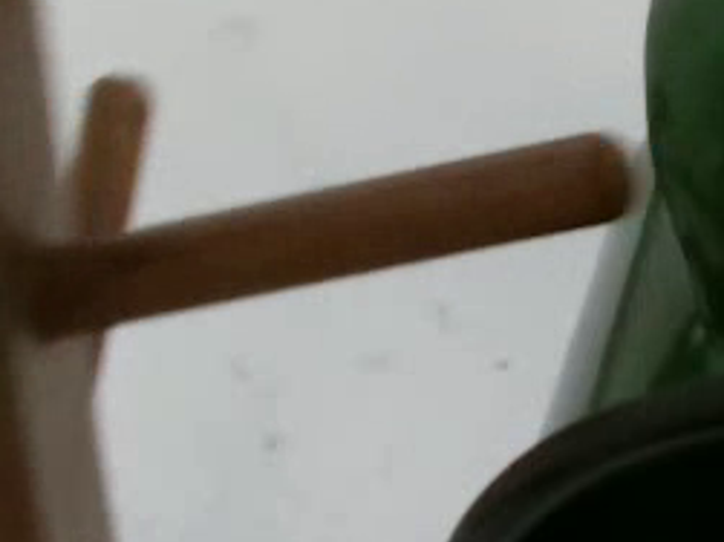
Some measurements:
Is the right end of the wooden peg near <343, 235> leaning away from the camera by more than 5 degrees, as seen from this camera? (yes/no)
no
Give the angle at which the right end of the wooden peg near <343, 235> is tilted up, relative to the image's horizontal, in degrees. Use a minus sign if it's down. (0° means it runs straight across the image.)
12
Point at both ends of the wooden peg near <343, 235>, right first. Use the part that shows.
<627, 177> and <28, 301>
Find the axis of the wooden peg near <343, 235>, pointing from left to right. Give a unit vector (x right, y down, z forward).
x=0.89, y=-0.19, z=-0.42
